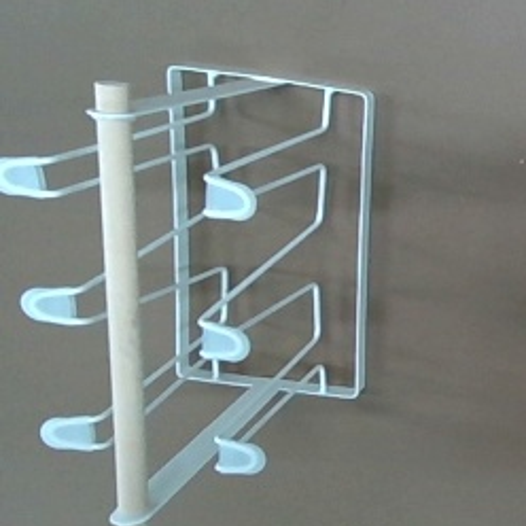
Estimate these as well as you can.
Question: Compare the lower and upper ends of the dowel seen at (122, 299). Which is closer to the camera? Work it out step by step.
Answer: Ends: upper (112, 82); lower (132, 519)
Axis, lower to upper (right, down, forward): x=0.00, y=-0.94, z=-0.34
Result: Upper.

